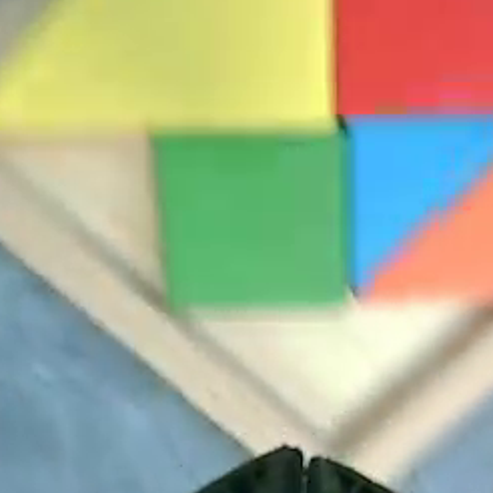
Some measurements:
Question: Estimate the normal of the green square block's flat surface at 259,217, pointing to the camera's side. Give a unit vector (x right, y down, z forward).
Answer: (-0.13, 0.26, -0.96)

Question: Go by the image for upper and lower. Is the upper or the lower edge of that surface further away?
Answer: The lower edge.

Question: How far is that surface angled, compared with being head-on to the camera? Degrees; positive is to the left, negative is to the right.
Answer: 7

